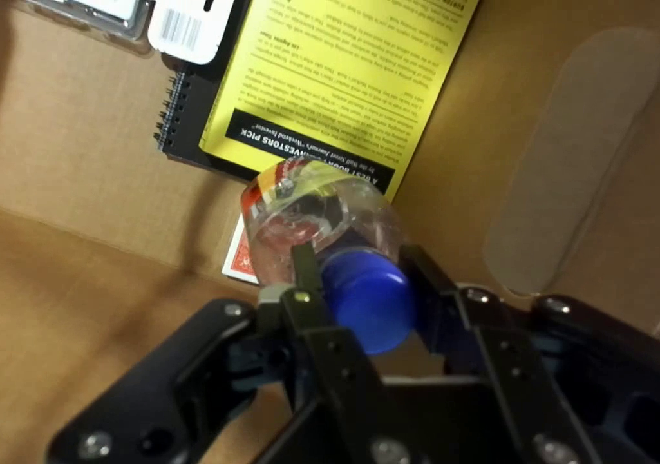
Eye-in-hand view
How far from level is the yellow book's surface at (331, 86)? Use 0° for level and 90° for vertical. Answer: 1 degree
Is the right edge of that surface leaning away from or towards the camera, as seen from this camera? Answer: Away from the camera
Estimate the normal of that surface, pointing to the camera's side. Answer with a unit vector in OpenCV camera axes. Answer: [0.22, 0.25, -0.94]
